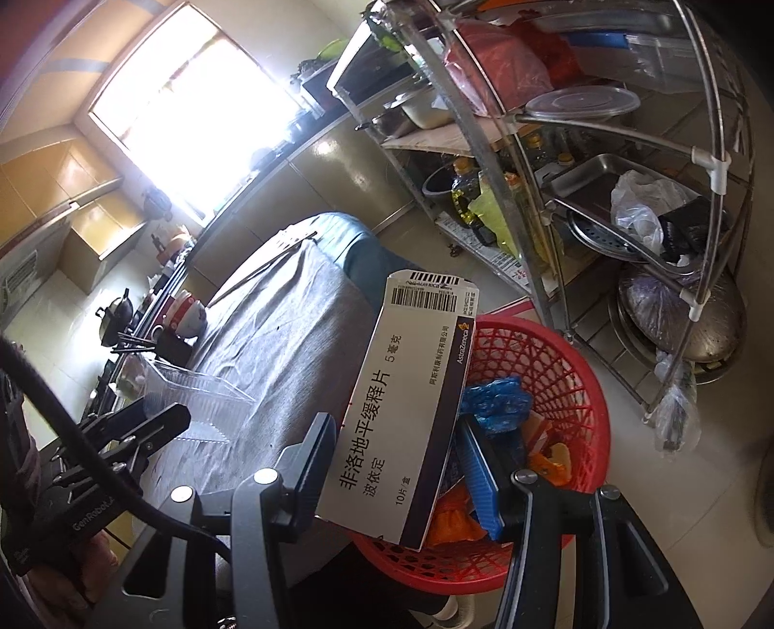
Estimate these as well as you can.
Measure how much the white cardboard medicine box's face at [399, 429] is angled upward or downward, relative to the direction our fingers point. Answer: Upward by 41 degrees
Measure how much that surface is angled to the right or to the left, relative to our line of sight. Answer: To the left by 9 degrees
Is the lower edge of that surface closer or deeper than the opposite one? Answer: Closer
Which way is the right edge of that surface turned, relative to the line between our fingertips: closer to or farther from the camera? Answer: Closer to the camera
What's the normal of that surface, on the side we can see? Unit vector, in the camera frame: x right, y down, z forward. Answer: x=-0.18, y=-0.51, z=-0.84
